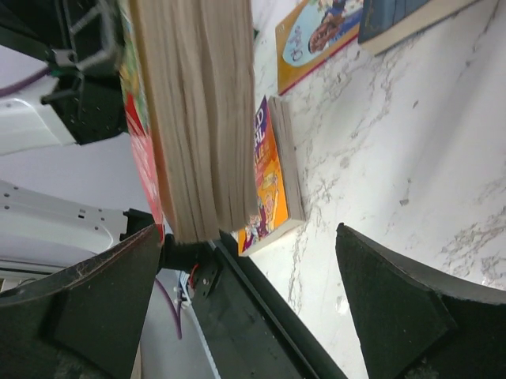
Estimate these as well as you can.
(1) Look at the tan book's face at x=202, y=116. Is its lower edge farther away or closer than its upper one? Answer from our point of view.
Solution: farther away
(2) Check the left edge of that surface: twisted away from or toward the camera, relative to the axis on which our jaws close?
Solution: toward the camera
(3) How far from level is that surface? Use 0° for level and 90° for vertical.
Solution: 88°
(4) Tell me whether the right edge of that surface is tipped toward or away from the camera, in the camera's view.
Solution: away from the camera
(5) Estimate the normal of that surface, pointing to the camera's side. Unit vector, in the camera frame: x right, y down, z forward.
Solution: [0.42, 0.38, -0.82]
